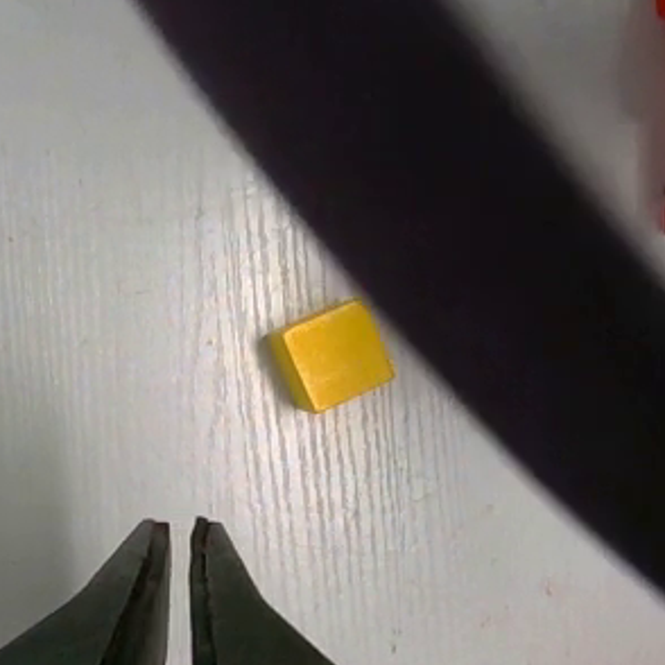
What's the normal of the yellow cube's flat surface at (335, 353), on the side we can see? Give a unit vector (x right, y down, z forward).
[0.23, -0.07, -0.97]
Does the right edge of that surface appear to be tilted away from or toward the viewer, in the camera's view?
Away
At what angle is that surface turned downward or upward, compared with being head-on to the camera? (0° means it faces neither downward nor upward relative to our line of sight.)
3° up
